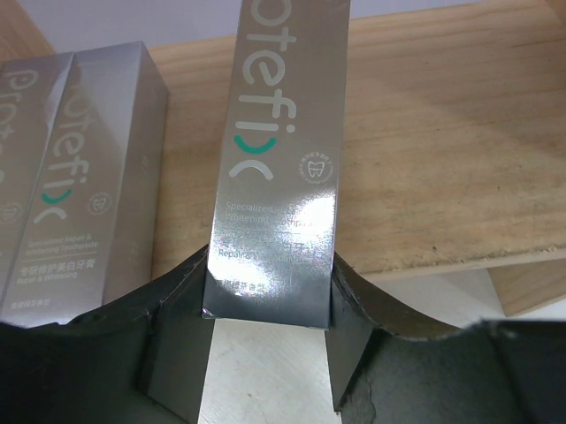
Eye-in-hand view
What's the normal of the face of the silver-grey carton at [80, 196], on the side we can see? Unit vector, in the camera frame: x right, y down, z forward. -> [-0.06, -0.47, -0.88]
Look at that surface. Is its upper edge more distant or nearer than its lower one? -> more distant
